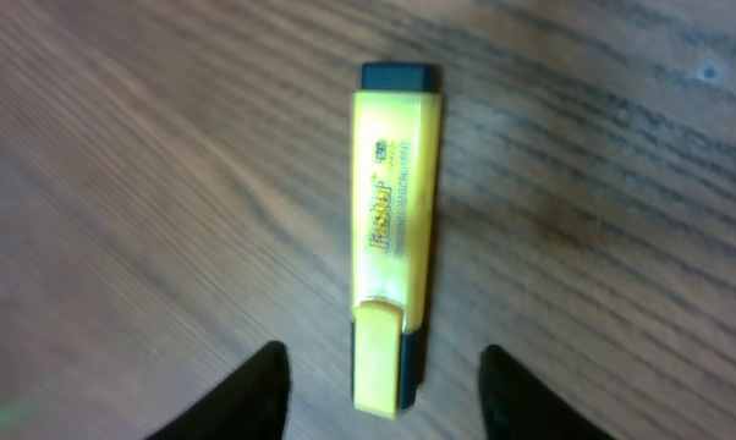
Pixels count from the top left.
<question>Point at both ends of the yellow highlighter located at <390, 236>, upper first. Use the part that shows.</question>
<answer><396, 63> and <384, 417></answer>
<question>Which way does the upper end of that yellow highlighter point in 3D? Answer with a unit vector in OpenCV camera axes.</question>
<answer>x=0.02, y=-0.96, z=-0.26</answer>
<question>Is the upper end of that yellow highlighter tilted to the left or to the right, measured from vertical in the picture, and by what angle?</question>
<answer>Right by 2°</answer>
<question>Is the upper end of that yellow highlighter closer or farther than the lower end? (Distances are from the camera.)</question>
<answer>Closer</answer>
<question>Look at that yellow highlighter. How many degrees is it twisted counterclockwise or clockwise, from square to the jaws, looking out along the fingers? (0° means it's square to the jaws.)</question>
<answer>CW by 2°</answer>
